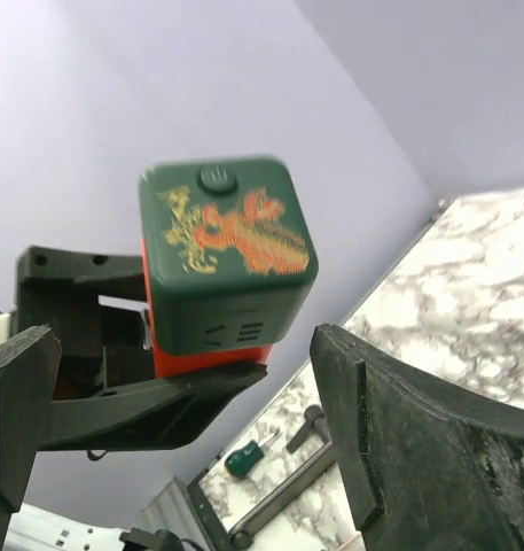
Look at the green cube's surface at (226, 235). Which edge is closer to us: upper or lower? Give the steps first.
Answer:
Normal (right, down, forward): (0.16, -0.44, -0.88)
Result: lower
